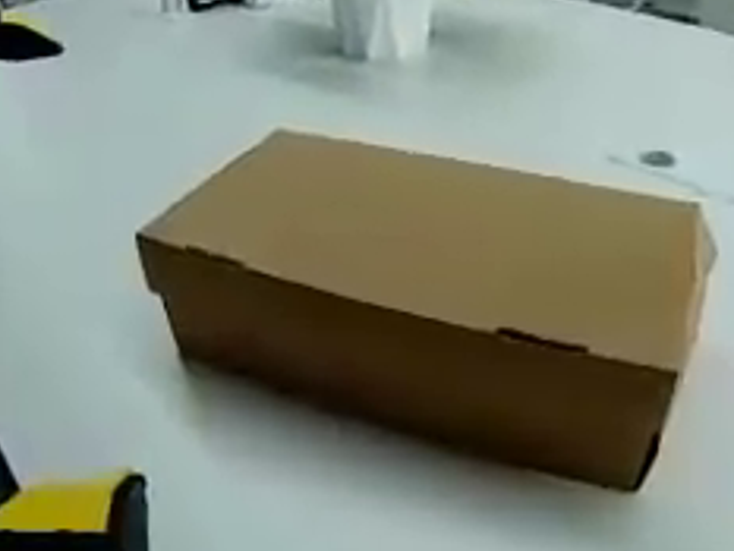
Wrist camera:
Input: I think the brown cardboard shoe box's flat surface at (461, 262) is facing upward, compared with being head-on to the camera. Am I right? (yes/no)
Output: yes
